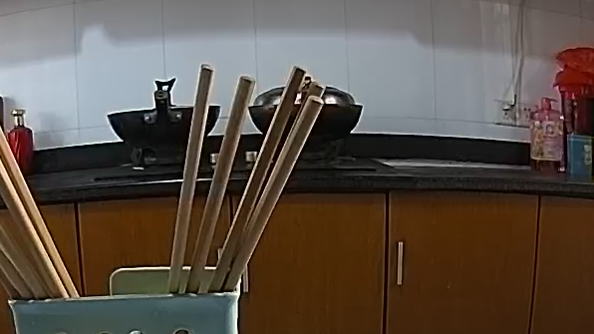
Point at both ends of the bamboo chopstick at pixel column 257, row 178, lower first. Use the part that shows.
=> column 213, row 290 and column 302, row 68
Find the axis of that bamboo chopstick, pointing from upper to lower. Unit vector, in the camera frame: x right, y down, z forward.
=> [-0.38, 0.89, 0.24]
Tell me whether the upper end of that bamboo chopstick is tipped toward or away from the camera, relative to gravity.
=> Toward
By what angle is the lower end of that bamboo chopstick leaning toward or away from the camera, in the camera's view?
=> 17 deg away
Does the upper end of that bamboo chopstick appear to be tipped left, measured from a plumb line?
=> No
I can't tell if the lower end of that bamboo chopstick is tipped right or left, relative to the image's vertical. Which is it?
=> Left
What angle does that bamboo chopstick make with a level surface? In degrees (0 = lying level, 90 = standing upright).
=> 64 deg
